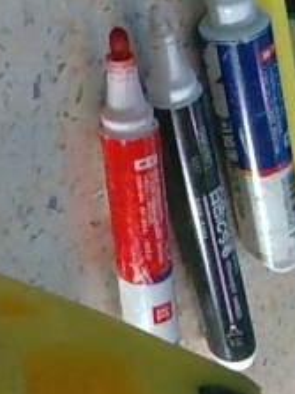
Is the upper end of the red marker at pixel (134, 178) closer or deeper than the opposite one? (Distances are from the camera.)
Closer.
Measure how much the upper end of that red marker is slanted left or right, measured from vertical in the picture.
Left by 6°.
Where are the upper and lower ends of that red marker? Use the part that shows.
(119, 27) and (151, 341)
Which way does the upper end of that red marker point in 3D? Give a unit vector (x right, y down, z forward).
[-0.05, -0.84, -0.54]
